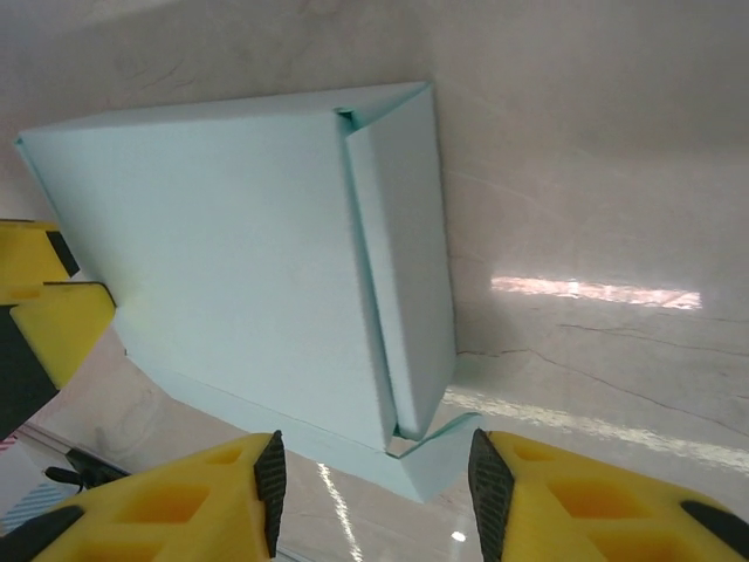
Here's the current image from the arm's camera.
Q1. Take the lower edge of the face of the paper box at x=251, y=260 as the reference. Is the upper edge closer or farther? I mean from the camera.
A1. Closer

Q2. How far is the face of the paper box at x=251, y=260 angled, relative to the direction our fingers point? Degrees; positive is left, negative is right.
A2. 30

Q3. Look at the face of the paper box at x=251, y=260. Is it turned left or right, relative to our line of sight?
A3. Left

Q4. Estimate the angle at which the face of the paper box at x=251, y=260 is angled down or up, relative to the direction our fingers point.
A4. Down by 7°

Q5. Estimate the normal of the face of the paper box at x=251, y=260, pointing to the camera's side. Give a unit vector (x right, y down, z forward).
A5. [-0.49, 0.48, -0.73]

